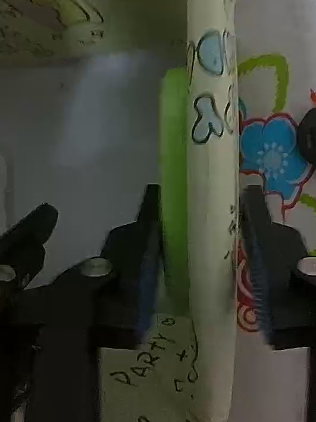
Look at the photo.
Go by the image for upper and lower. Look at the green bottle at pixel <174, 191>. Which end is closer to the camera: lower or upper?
upper
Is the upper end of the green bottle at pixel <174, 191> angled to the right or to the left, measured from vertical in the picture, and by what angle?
0°
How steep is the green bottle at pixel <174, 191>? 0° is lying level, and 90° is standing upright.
5°
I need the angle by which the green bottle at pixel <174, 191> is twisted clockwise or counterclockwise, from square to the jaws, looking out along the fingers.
0°
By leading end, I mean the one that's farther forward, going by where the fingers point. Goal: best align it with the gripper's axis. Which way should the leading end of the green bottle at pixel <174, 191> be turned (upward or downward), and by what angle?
turn it down by 70°
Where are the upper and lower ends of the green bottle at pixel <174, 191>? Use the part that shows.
<175, 68> and <175, 313>
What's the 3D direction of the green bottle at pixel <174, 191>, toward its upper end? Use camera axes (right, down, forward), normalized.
x=0.00, y=-0.98, z=-0.20
